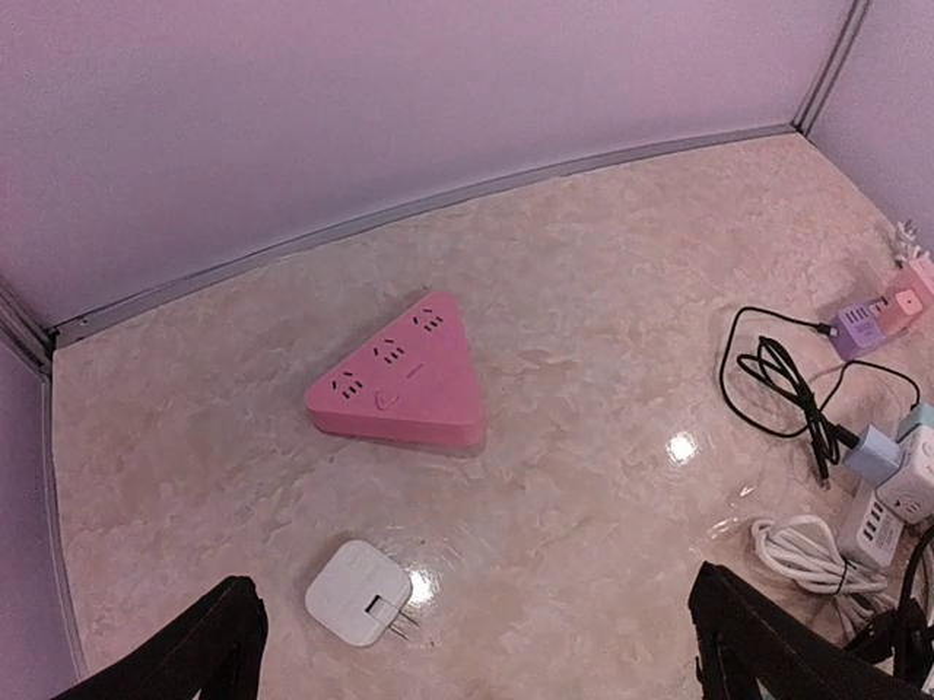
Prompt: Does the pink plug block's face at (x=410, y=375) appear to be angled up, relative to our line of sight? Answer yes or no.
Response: yes

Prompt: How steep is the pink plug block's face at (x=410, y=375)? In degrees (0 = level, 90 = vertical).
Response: 10°

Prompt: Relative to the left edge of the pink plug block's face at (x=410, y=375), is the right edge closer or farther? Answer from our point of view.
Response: closer

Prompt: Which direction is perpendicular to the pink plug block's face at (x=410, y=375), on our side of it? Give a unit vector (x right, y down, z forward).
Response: (-0.09, -0.63, -0.77)

